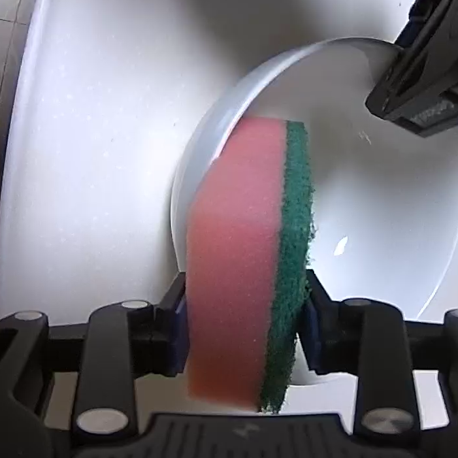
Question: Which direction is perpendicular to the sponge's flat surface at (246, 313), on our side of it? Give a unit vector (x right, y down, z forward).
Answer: (-0.16, 0.27, -0.95)

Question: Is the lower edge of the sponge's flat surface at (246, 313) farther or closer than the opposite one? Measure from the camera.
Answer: farther

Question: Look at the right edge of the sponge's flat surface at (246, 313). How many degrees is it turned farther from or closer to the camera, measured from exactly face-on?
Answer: 8° closer

